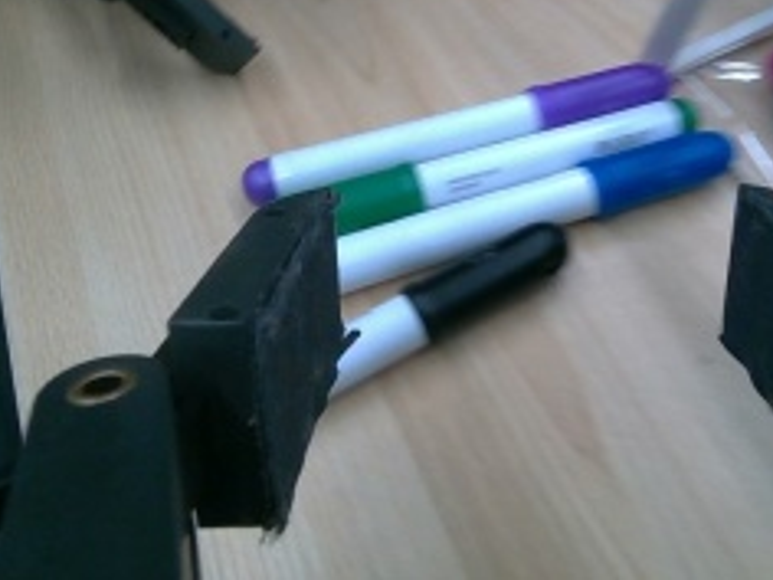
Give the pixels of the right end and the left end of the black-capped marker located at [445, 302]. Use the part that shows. [565, 234] and [320, 373]
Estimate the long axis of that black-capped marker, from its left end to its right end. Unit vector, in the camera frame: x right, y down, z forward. [0.87, -0.47, 0.11]
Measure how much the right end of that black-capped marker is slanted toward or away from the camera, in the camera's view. away from the camera by 10 degrees
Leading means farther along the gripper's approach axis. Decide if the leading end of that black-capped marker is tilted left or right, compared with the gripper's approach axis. right
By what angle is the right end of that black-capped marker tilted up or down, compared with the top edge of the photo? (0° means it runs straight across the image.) up by 30 degrees
